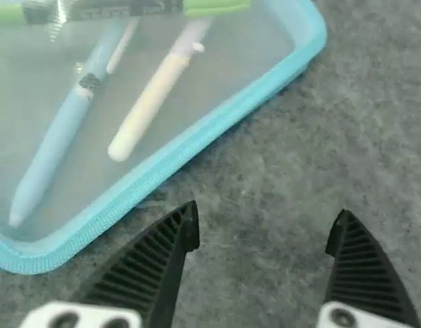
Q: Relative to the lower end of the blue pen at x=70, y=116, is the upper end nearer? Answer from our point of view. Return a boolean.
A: False
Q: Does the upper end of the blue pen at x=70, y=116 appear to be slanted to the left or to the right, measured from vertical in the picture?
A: Right
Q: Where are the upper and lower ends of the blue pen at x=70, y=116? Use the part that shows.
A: x=126, y=13 and x=11, y=225
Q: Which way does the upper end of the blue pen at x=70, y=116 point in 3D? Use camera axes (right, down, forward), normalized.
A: [0.38, -0.91, 0.20]
